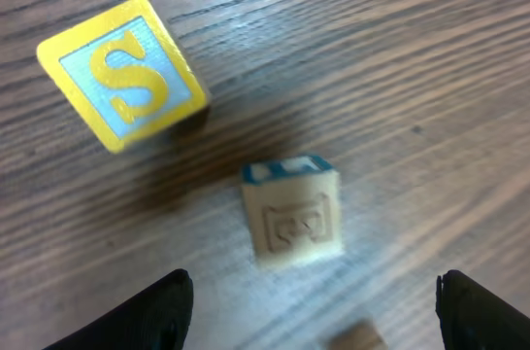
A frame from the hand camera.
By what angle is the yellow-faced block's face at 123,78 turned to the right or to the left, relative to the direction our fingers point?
to the right by 15°
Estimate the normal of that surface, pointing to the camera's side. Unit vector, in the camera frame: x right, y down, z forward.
[0.11, 0.24, -0.97]
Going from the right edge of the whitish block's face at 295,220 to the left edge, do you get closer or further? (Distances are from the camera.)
closer
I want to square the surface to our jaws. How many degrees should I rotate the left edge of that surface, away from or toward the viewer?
turn it away from the viewer by 13°
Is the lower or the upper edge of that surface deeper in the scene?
the lower edge
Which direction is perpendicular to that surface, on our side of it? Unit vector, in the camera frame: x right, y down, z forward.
[0.08, 0.23, -0.97]
